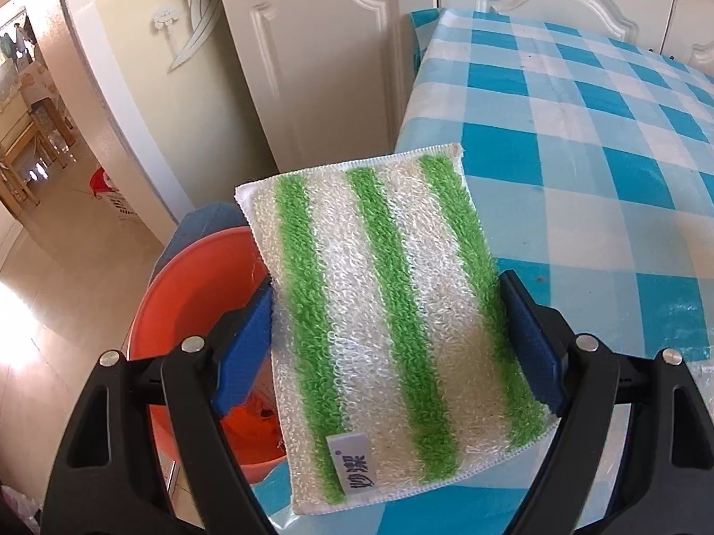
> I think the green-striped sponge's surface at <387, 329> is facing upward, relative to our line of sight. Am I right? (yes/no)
Yes
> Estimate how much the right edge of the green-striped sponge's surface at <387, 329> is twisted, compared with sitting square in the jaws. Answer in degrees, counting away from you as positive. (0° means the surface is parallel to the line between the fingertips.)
4
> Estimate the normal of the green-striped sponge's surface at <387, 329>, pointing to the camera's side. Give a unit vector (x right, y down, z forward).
[-0.01, -0.33, -0.94]
